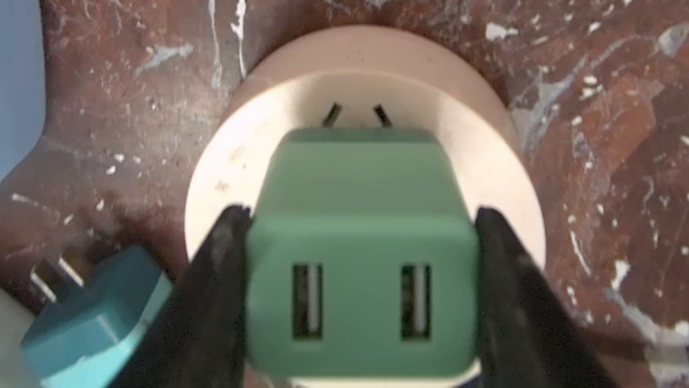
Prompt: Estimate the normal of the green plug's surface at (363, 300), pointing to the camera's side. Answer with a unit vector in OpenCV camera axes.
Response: [-0.01, 0.39, -0.92]

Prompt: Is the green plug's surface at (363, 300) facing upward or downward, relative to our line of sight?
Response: down

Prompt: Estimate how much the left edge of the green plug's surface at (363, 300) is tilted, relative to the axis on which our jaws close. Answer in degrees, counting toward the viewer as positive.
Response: 0

